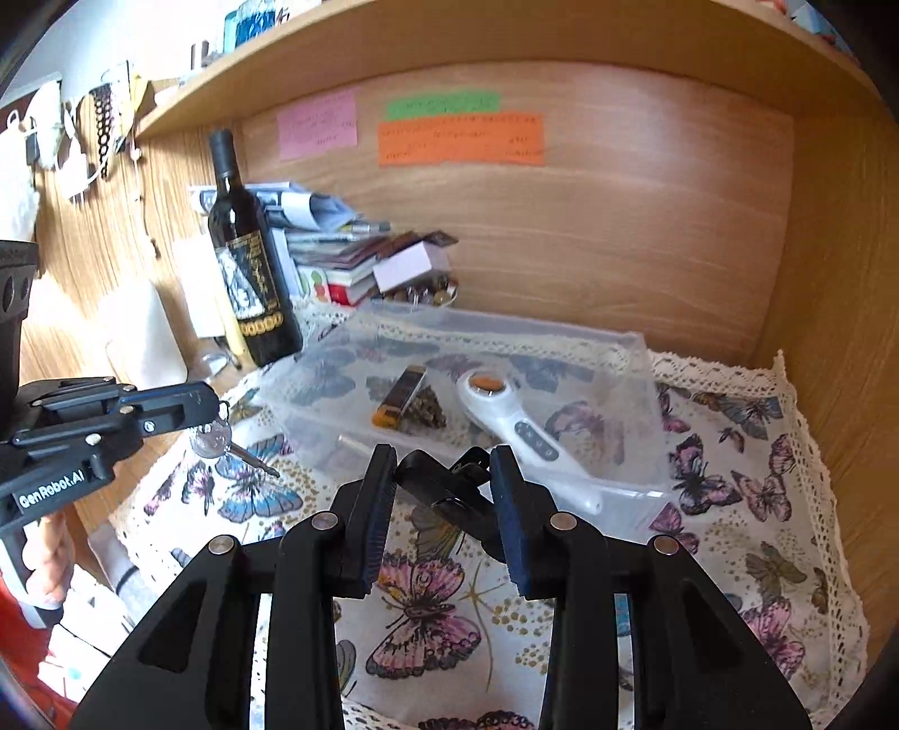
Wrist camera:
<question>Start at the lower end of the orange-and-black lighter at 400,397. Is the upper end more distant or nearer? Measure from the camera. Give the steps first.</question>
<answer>Ends: upper 421,365; lower 379,429
Axis, lower to upper (right, down, forward): [0.29, -0.54, 0.79]
Result: more distant</answer>
